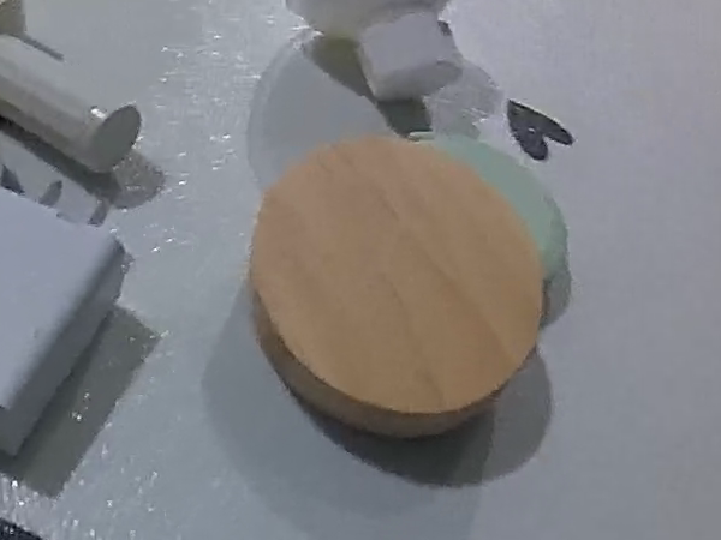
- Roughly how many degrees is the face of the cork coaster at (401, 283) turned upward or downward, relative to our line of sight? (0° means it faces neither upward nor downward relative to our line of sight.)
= Up by 28°
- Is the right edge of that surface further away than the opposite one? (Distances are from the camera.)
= Yes
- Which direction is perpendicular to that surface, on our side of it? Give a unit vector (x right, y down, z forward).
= [0.17, -0.47, -0.86]
